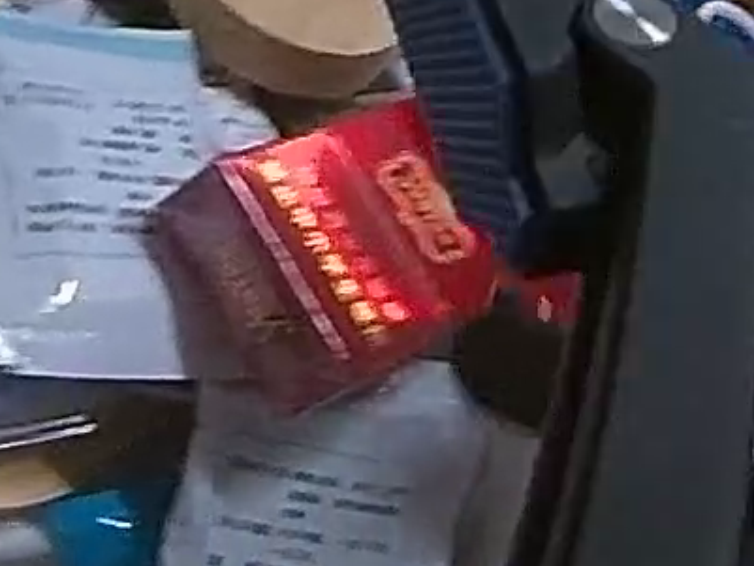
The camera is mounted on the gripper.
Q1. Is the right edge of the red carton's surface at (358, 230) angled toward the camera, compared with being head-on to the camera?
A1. no

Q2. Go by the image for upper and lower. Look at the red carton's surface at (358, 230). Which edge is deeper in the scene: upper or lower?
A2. upper

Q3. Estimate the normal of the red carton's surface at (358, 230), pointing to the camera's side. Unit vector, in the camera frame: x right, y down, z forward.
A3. (0.41, -0.43, -0.80)

